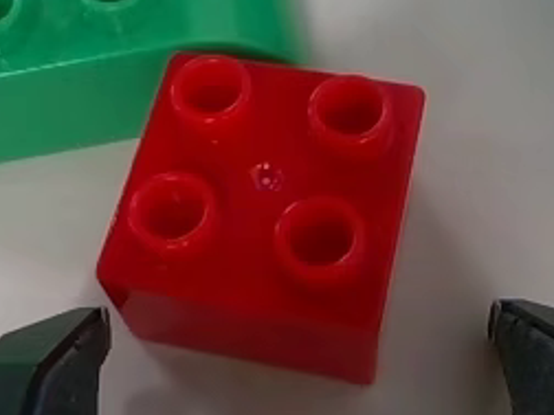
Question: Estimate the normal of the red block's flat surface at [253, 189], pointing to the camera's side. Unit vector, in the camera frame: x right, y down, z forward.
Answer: (-0.11, -0.46, -0.88)

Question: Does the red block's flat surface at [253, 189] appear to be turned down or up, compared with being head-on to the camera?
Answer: up

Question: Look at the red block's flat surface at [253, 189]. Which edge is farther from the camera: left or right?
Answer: left

